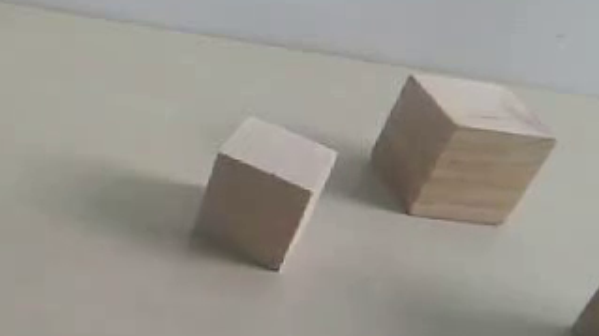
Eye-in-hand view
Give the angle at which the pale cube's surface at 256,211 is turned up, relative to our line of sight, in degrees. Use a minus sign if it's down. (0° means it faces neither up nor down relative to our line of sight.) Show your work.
Normal (right, down, forward): [-0.29, 0.39, -0.87]
Result: -27

